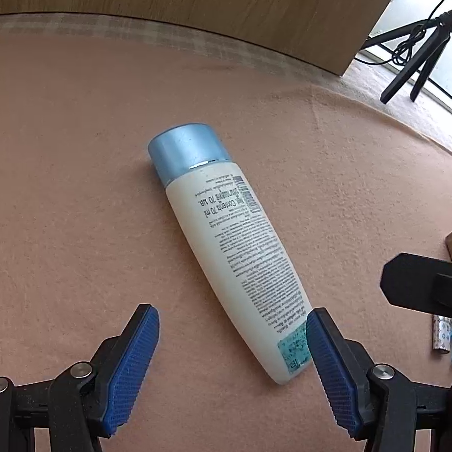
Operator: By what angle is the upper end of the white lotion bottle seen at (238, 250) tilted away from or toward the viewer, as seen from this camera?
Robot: 7° away
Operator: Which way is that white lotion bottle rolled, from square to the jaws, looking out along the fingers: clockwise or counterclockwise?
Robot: CCW
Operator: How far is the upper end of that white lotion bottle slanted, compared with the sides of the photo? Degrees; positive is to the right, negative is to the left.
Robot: -28
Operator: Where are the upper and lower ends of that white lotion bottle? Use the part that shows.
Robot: (174, 126) and (303, 373)
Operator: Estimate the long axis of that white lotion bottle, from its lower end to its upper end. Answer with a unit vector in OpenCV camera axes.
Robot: x=-0.46, y=-0.87, z=0.18
